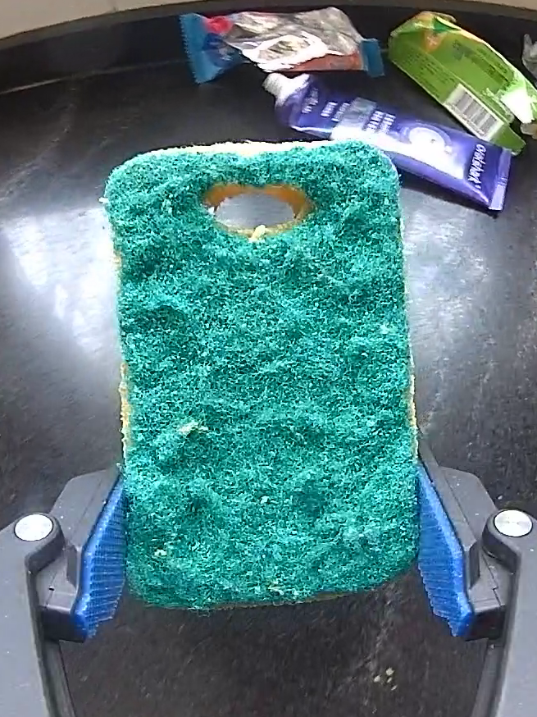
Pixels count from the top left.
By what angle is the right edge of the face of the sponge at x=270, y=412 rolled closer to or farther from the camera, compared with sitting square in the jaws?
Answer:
Farther from the camera by 3 deg.
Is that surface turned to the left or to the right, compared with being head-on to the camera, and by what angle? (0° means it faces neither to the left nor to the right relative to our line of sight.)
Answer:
To the right by 5 deg.
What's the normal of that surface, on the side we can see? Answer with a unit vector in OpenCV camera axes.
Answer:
[0.08, -0.10, -0.99]
